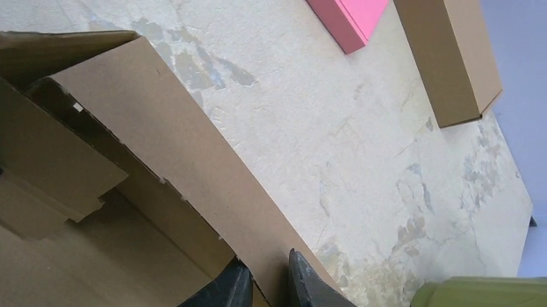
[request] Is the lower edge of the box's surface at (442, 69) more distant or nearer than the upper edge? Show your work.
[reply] Normal (right, down, forward): (-0.65, 0.43, -0.62)
Result: more distant
